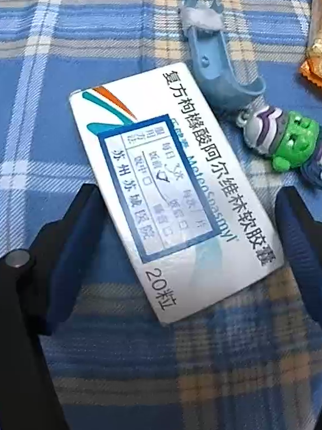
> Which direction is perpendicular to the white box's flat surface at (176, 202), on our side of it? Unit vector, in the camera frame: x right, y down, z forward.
x=0.08, y=-0.22, z=-0.97
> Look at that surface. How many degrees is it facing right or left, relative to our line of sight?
Right by 7°.
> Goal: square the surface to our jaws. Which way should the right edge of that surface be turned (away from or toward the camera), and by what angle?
Turn it toward the camera by 9°.
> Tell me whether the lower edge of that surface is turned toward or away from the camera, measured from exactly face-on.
Toward.
